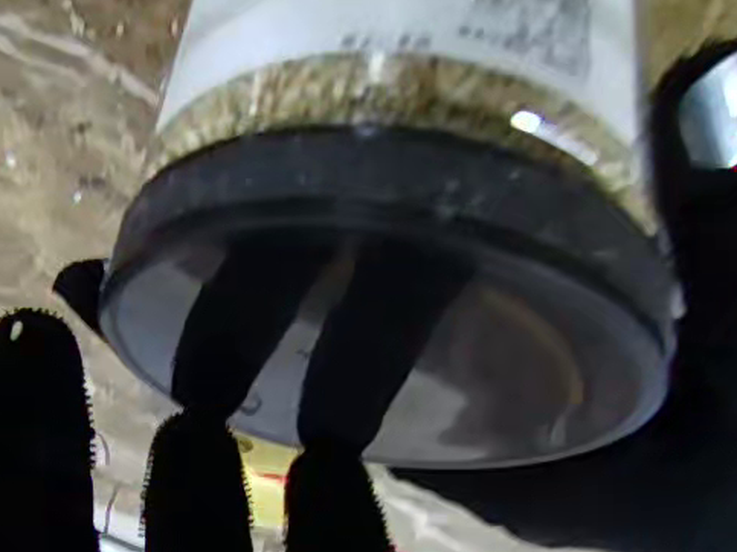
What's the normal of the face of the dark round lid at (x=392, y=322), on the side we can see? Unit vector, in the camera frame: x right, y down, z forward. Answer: (-0.08, 0.76, -0.65)
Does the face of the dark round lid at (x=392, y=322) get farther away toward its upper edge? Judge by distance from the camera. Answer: No
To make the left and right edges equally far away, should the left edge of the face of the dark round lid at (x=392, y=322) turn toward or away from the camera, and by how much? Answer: Turn it 7 deg toward the camera
